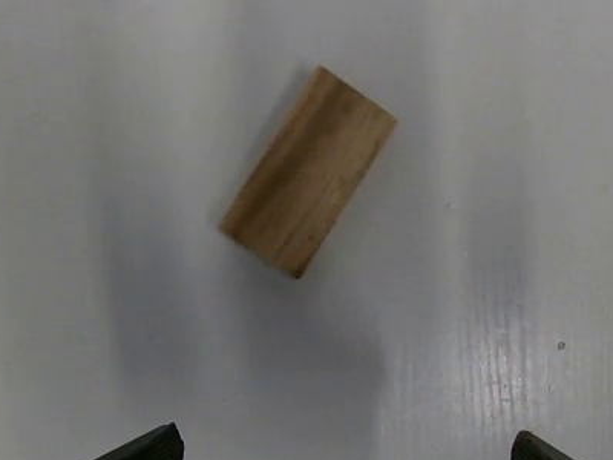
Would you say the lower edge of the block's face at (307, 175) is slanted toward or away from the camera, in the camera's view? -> toward the camera
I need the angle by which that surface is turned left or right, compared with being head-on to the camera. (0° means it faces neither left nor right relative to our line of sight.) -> right by 1 degree
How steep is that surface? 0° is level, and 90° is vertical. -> 0 degrees
